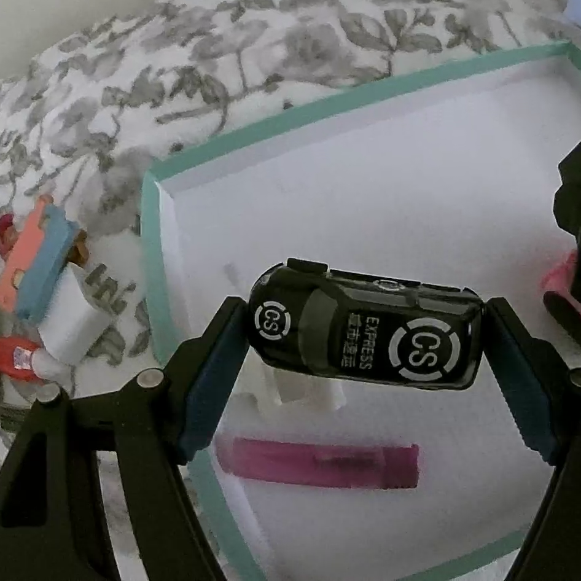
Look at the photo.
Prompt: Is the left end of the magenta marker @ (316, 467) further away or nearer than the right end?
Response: Further away

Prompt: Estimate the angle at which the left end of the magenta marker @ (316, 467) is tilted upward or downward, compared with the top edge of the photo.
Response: Up by 5°

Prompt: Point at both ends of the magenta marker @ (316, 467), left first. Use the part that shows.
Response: (214, 452) and (419, 469)

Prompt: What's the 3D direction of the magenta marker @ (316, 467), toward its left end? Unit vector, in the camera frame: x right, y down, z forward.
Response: x=-0.95, y=0.00, z=0.30

